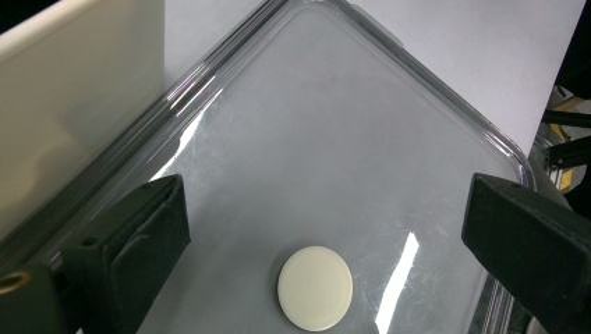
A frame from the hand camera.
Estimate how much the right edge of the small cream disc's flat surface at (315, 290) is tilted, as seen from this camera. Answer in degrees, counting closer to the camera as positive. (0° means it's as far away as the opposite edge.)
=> -24
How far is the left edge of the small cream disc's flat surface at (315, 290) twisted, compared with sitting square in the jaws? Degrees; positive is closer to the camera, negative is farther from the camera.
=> 20
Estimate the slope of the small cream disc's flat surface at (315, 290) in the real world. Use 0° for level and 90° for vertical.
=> 1 degree.
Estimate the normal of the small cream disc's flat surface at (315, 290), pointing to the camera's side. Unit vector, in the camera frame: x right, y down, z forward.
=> x=0.34, y=-0.27, z=-0.90
